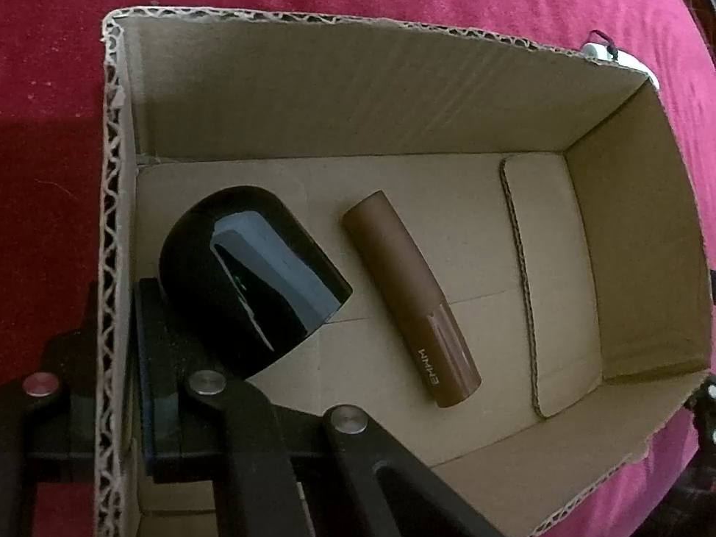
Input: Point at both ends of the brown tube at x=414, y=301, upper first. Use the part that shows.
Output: x=360, y=201 and x=459, y=404
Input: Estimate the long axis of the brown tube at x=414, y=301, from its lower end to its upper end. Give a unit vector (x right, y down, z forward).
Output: (-0.50, -0.87, -0.05)
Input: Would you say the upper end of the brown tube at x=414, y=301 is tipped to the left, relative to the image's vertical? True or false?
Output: true
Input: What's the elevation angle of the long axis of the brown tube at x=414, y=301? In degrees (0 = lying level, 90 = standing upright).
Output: 0 degrees
